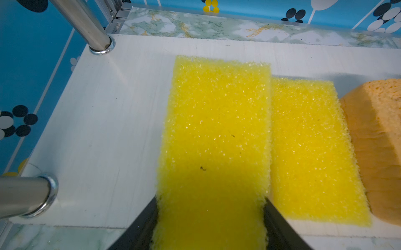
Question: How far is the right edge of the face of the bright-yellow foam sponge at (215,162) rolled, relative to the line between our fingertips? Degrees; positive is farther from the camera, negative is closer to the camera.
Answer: 0

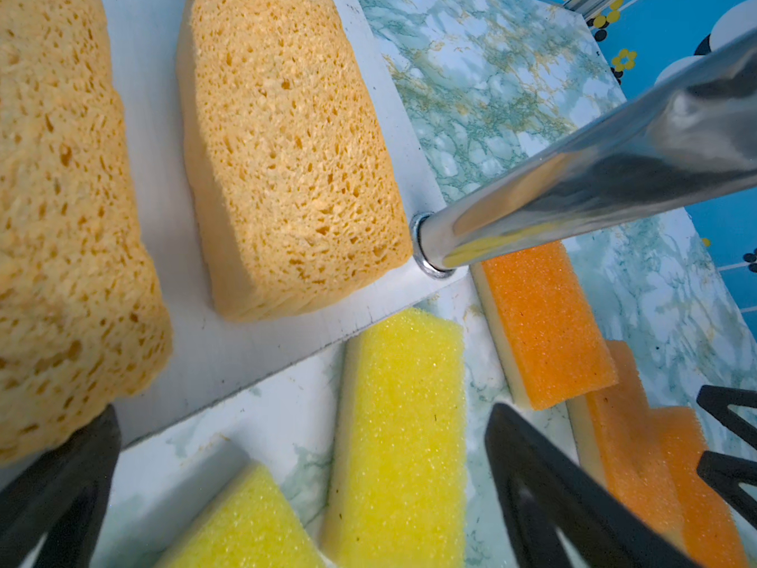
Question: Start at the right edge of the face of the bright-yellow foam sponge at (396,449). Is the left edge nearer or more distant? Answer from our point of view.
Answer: Nearer.

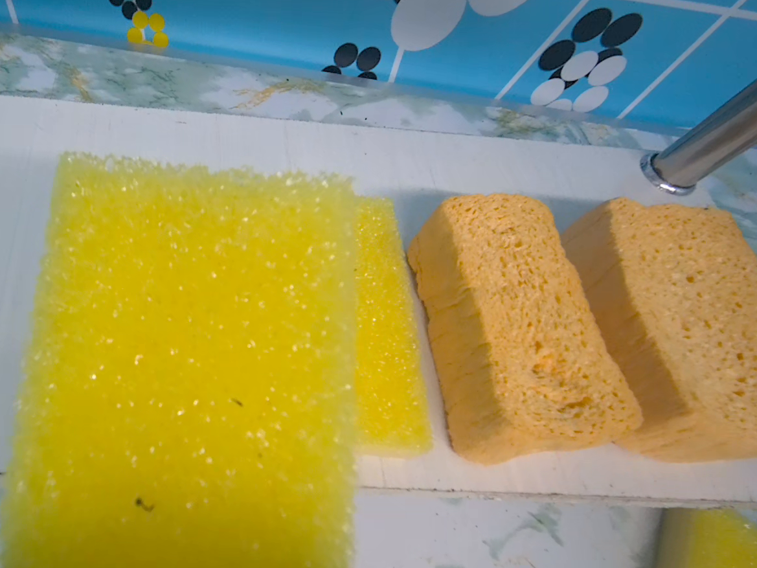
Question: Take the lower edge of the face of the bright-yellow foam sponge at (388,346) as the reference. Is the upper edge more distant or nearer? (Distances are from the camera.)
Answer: More distant.

